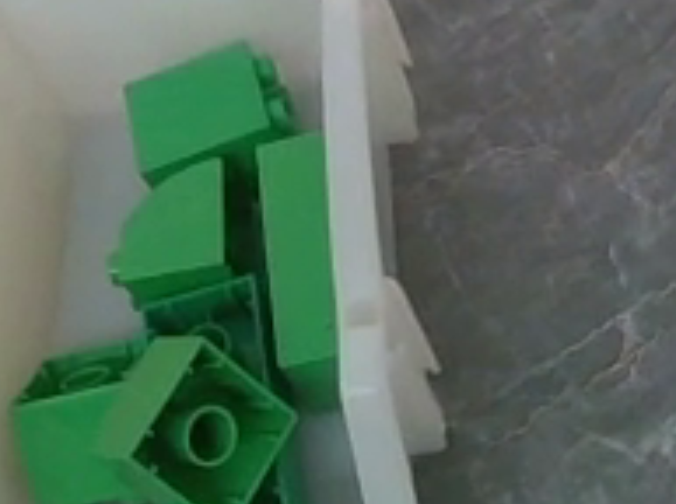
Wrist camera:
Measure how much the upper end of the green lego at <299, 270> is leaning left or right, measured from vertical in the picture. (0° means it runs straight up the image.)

5 deg left

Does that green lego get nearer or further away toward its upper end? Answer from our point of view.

further away

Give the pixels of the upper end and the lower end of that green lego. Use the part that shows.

<288, 136> and <310, 410>

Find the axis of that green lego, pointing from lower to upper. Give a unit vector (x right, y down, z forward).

x=-0.09, y=-0.88, z=0.46

